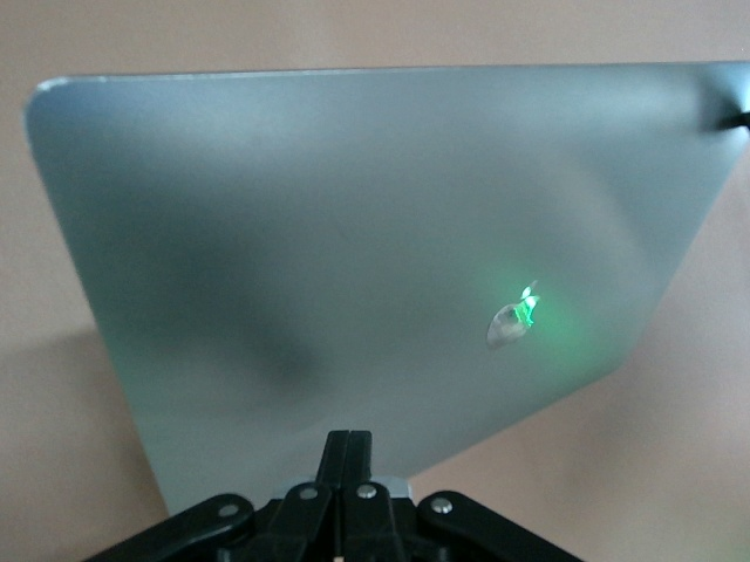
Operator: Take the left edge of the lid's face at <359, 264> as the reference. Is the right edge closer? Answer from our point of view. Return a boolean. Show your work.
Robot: Normal (right, down, forward): [0.48, 0.53, -0.70]
Result: false
